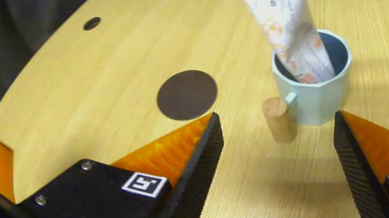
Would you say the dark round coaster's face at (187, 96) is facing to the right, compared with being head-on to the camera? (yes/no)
No
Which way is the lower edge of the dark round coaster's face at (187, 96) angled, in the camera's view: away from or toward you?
Toward me
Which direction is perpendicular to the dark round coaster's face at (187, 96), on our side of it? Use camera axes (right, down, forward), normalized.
[-0.36, -0.44, -0.82]
